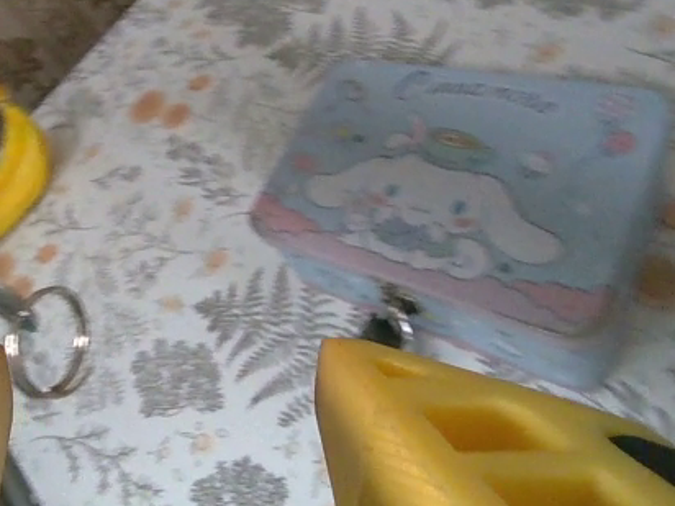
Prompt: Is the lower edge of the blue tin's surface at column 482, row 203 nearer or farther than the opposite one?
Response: Nearer.

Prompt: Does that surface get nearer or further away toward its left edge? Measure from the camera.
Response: Further away.

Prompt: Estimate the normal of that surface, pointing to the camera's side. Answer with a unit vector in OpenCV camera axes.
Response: x=-0.31, y=-0.44, z=-0.84

